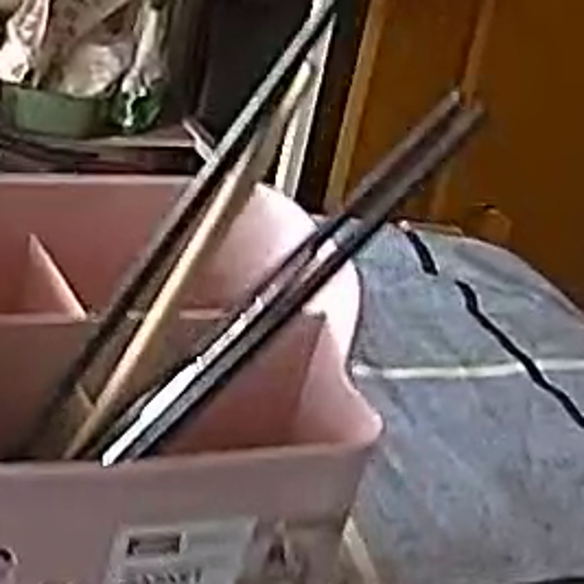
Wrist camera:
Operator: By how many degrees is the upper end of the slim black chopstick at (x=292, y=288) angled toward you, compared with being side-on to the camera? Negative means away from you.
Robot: 7
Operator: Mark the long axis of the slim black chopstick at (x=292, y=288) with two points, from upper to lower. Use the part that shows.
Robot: (x=473, y=101) and (x=106, y=472)
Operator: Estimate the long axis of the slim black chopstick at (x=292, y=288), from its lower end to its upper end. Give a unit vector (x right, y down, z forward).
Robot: x=0.70, y=-0.70, z=-0.12
